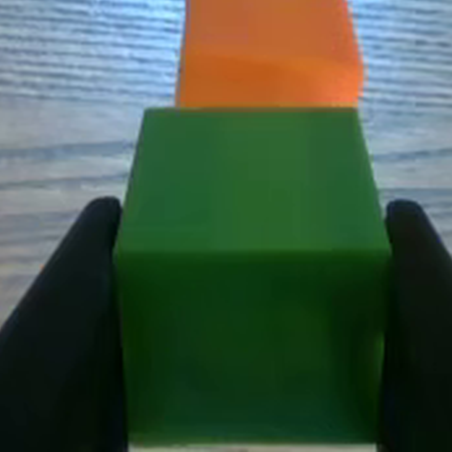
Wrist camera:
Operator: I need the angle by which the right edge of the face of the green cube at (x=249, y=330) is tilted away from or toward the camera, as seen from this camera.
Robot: 0 degrees
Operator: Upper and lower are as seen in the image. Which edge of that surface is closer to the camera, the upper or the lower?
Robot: the upper edge
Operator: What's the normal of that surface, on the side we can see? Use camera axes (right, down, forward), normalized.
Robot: [-0.02, 0.44, -0.90]
